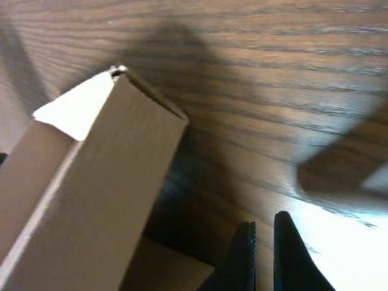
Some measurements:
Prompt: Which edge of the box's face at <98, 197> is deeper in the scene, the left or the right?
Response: right

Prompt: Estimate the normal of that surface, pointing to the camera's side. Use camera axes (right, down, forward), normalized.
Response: (0.64, 0.05, -0.77)

